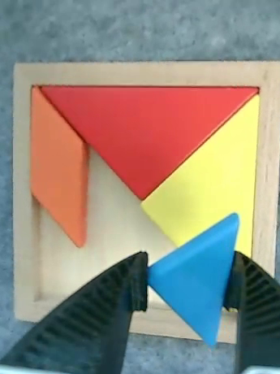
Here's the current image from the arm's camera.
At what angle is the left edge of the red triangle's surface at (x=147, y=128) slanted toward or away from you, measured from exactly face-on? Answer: Away from me by 13°
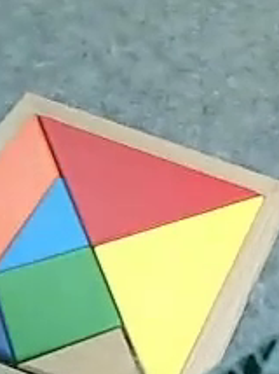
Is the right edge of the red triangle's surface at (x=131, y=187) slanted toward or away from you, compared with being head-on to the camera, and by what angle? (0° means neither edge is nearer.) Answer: Toward me by 2°
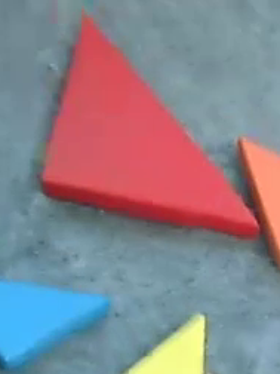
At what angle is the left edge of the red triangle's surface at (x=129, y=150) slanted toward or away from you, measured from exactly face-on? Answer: Away from me by 1°
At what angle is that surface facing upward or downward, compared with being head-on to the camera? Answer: Upward by 35°
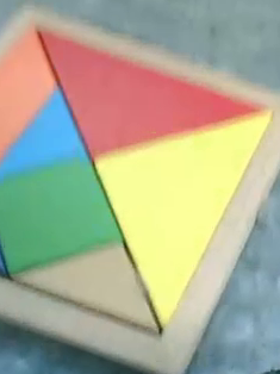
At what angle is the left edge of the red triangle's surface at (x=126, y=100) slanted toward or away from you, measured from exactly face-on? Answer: Away from me by 9°
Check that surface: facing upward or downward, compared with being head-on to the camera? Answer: Upward
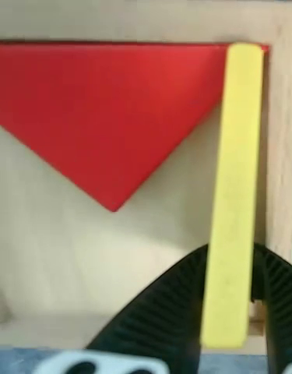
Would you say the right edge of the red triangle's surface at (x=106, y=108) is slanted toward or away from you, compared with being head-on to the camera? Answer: Toward me
